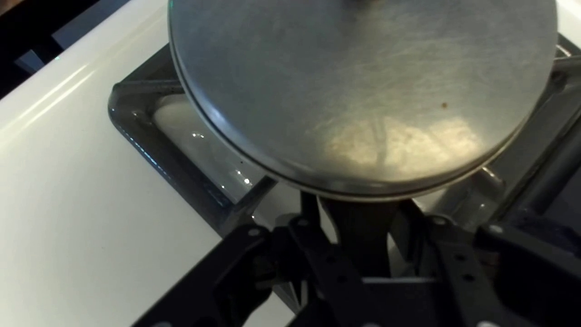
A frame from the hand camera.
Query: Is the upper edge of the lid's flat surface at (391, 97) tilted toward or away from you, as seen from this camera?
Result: Away.
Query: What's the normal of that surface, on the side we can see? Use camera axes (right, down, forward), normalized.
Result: x=0.04, y=-0.10, z=-0.99
